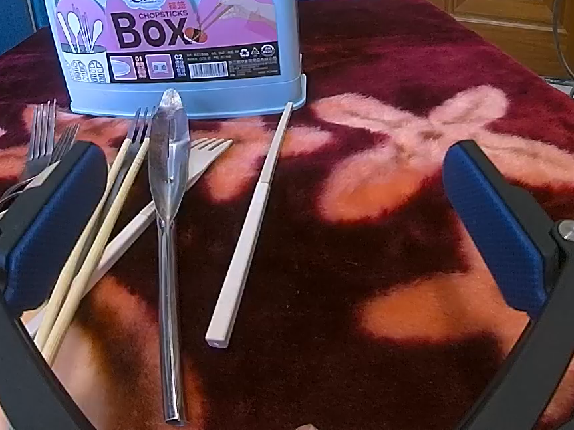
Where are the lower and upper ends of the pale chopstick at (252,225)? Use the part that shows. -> (214,346) and (287,102)
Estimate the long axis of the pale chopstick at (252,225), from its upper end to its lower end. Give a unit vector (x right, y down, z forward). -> (-0.13, 0.68, -0.73)
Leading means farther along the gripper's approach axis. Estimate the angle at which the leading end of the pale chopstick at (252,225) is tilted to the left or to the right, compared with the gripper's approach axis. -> To the right by 9°
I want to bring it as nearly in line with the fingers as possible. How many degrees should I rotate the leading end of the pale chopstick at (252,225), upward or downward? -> Turn it downward by 2°
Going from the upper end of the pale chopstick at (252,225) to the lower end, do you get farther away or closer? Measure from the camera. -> Closer
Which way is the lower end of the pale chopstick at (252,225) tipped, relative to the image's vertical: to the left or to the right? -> To the left
